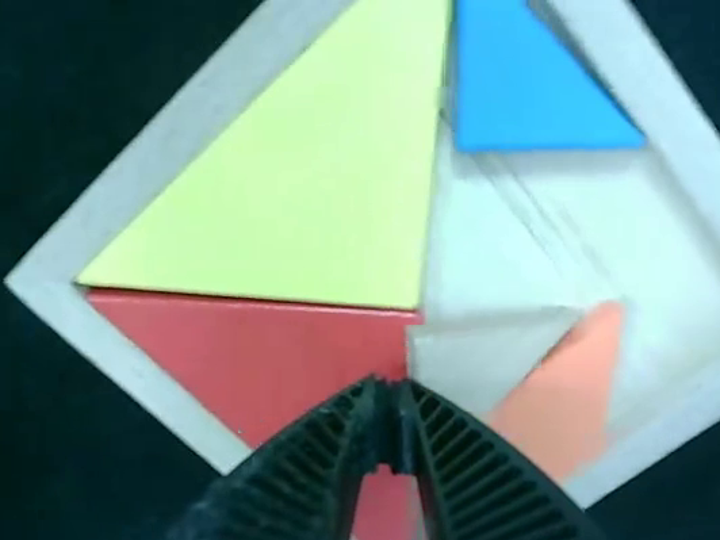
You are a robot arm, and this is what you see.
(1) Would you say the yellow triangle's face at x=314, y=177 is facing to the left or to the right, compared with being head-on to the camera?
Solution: left
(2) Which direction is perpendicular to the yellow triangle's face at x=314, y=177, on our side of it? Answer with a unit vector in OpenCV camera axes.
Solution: x=-0.10, y=0.22, z=-0.97
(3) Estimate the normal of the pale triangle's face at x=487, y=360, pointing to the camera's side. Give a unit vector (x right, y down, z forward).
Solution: x=-0.06, y=0.25, z=-0.97
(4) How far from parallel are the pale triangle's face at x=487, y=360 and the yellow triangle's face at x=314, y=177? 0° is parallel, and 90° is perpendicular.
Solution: 3 degrees
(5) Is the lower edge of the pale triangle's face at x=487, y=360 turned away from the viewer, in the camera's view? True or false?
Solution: true
